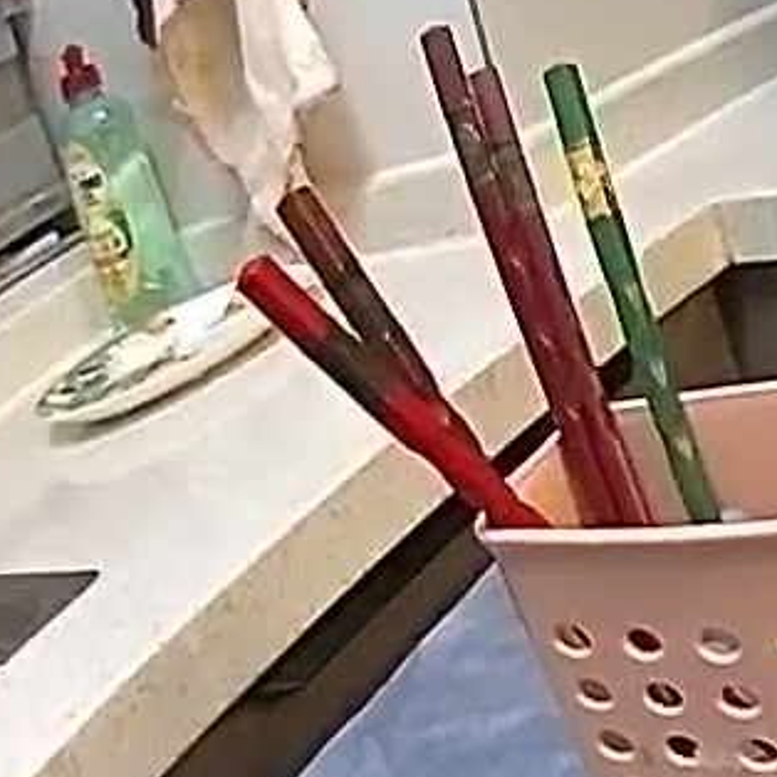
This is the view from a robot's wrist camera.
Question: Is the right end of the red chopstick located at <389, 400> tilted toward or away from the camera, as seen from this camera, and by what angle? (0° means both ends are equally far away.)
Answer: 20 degrees away

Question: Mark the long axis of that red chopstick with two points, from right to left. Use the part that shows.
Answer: <541, 534> and <241, 265>

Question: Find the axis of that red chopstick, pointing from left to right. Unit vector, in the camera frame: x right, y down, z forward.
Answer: x=0.71, y=0.62, z=0.33

